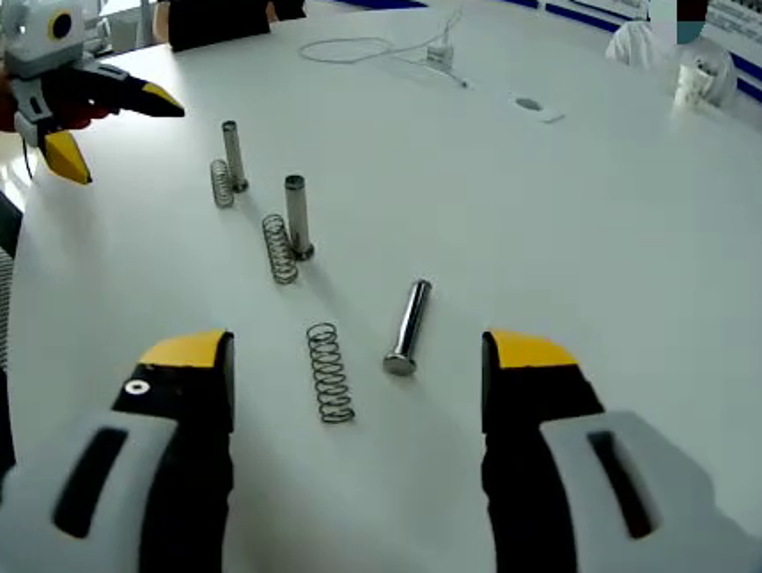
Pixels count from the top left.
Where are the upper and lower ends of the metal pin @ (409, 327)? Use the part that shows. (422, 280) and (395, 375)
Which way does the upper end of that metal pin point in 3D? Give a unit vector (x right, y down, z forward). x=0.25, y=-0.66, z=0.71
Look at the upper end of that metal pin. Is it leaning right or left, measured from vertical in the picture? Right
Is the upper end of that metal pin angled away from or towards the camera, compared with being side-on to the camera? Away
